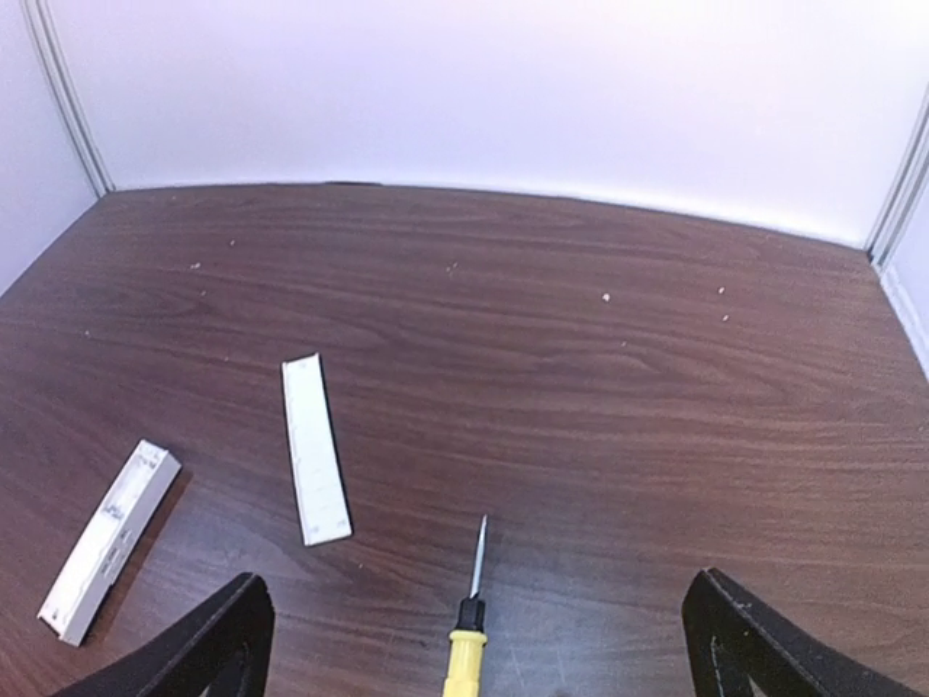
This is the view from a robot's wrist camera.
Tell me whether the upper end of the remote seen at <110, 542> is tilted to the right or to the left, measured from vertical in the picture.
Right
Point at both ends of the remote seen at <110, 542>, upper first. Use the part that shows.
<162, 448> and <62, 640>
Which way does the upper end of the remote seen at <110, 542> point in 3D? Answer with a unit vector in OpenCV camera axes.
[0.25, -0.72, 0.65]
